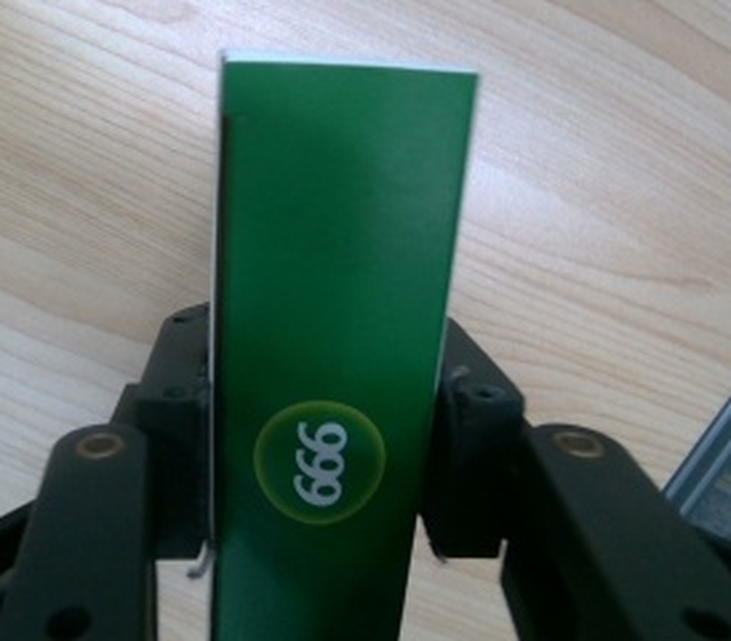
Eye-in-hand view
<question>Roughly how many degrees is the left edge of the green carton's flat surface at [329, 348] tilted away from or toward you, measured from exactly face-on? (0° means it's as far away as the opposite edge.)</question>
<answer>Toward by 7°.</answer>
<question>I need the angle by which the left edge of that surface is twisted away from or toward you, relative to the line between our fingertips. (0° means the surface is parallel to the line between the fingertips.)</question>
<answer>0°.</answer>
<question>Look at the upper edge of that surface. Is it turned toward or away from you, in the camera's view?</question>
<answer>Toward.</answer>
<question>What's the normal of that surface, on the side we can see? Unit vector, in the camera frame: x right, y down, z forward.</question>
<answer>x=0.17, y=0.28, z=-0.94</answer>
